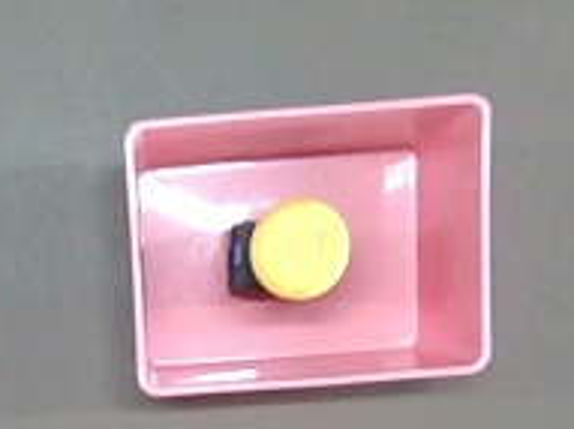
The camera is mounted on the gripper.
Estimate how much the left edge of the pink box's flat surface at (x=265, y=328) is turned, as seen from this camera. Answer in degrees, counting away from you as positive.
-10
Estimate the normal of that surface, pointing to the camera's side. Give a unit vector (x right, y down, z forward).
(0.19, -0.08, -0.98)
